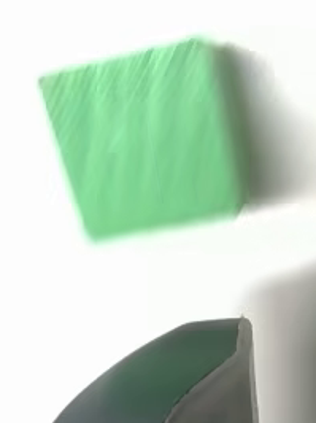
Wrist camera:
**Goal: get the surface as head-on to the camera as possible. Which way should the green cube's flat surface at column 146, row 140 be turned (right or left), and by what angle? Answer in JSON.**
{"turn": "right", "degrees": 13}

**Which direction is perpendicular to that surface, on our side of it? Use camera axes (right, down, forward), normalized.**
(-0.22, 0.17, -0.96)

